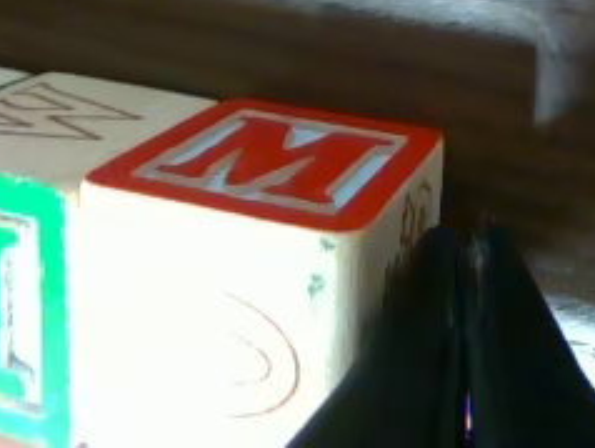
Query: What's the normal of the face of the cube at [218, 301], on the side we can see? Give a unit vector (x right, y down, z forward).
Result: x=-0.41, y=0.40, z=-0.82
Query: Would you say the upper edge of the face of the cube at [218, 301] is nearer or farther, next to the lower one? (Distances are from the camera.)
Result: nearer
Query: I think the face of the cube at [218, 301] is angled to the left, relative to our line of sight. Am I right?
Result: yes
